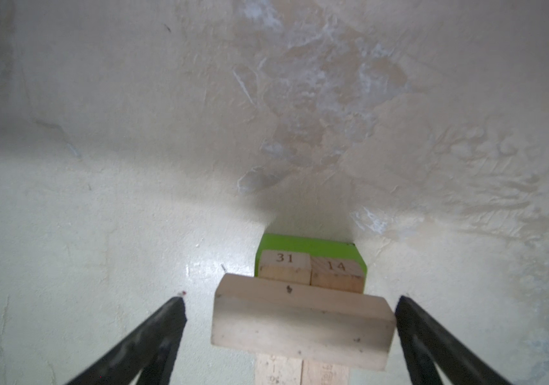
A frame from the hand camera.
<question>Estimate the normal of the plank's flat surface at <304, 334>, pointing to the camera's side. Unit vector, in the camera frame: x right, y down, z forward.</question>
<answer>[-0.11, 0.19, -0.98]</answer>
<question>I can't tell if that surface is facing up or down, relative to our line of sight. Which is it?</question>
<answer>Down.</answer>
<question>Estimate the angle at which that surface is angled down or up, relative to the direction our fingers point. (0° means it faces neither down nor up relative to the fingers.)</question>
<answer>16 deg up.</answer>
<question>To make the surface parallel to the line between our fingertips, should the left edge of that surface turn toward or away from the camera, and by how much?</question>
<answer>Turn it 2 deg toward the camera.</answer>
